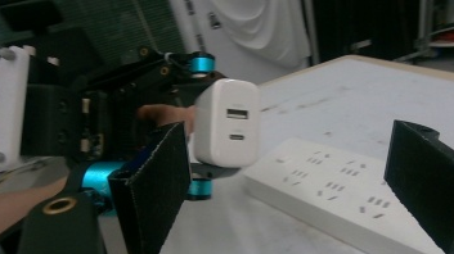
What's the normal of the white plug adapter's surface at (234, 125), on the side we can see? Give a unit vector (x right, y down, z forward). (0.22, -0.10, -0.97)
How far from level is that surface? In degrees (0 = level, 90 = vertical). 66°
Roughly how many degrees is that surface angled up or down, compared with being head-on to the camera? 6° up
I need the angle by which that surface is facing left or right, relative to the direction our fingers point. 21° right
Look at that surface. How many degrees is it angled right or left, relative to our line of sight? 14° right
